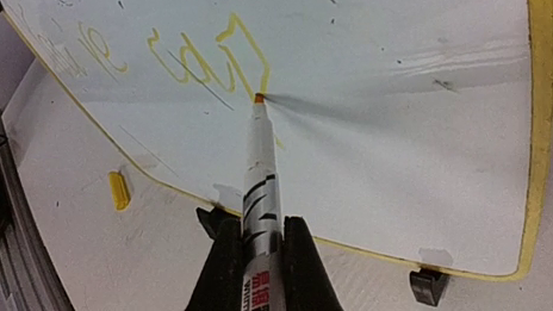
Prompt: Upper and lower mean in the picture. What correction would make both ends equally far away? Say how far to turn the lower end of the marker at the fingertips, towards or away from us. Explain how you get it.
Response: Ends: lower (264, 310); upper (260, 93)
Axis, upper to lower (right, down, forward): x=0.04, y=0.65, z=-0.76
Result: turn it 47 deg away from us

